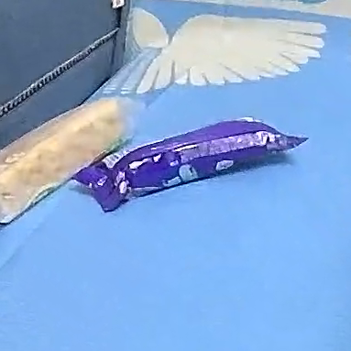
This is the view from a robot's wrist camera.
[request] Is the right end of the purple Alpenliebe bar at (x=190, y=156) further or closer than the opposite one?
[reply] Further.
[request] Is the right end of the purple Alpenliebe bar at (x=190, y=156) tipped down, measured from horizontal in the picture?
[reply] No.
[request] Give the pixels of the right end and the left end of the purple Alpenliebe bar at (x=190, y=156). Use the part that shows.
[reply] (x=302, y=127) and (x=80, y=192)
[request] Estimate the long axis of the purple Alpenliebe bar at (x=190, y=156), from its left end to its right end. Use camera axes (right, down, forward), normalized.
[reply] [0.92, -0.30, 0.25]
